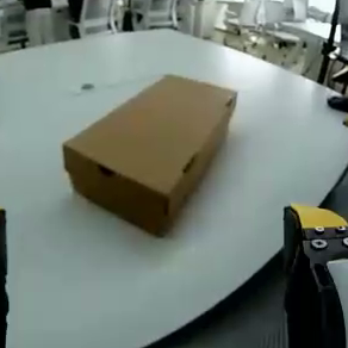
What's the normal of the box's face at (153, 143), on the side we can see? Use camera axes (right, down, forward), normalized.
x=0.09, y=-0.71, z=-0.70
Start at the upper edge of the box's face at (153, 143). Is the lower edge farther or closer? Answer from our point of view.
closer
